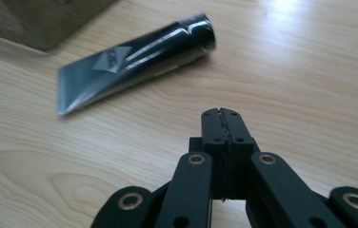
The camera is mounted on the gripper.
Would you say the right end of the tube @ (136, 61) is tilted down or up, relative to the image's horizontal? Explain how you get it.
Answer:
Ends: right (214, 30); left (46, 98)
Result: Up
